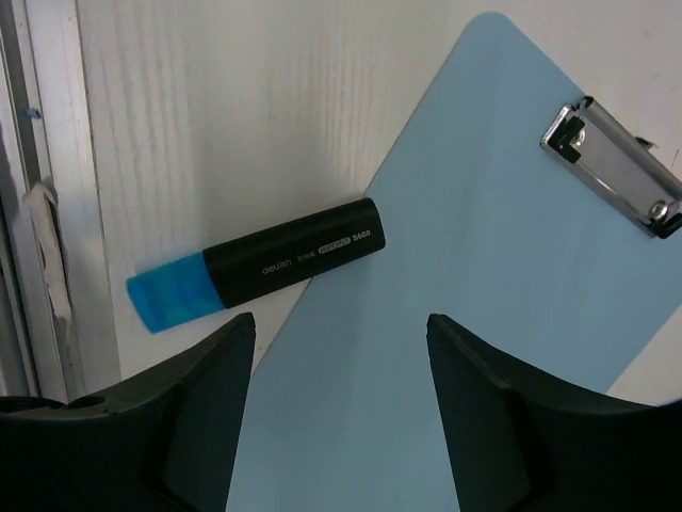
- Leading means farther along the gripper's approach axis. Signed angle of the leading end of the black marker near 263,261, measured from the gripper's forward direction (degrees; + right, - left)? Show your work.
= Ends: right 380,218; left 135,309
Axis, left to right (right, down, forward): (0.92, -0.35, 0.17)
Fingers: (0.00, -0.74, 0.67)
Result: 68
